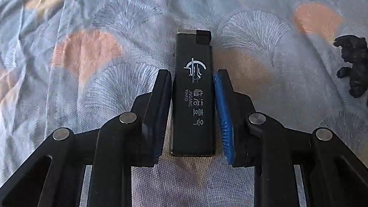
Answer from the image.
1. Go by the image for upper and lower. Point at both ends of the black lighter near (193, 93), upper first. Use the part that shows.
(194, 30) and (192, 156)
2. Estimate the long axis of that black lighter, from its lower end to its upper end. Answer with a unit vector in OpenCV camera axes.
x=0.04, y=-0.93, z=0.36
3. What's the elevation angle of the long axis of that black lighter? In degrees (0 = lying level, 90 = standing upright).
2 degrees.
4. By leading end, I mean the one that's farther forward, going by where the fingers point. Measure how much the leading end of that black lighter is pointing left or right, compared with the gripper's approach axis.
2 degrees right.
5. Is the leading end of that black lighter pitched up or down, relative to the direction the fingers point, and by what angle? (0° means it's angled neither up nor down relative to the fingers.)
32 degrees up.
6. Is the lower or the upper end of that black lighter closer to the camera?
The lower end.
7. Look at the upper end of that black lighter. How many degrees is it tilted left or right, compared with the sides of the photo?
1 degree right.
